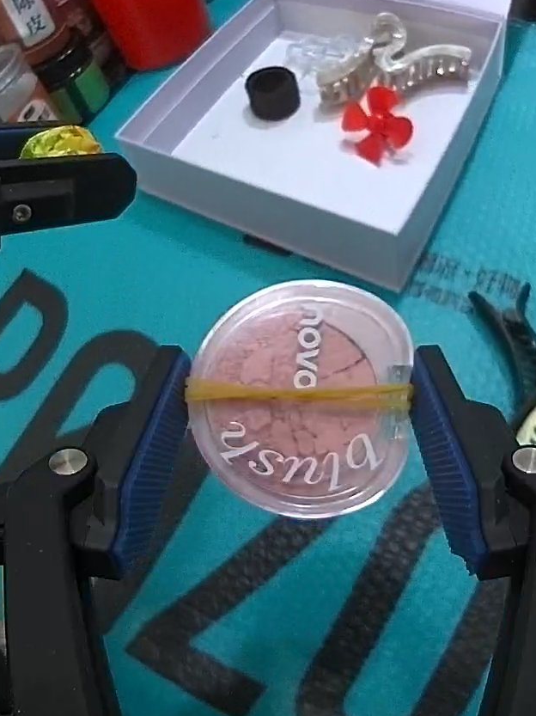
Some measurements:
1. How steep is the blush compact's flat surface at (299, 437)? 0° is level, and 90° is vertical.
11°
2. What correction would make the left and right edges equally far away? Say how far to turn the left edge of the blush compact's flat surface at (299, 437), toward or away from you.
turn it toward me by 2°
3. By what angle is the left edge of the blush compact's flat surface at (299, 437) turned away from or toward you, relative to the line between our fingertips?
away from me by 2°
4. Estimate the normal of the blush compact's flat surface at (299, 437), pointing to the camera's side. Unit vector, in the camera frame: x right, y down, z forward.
x=-0.09, y=-0.26, z=-0.96
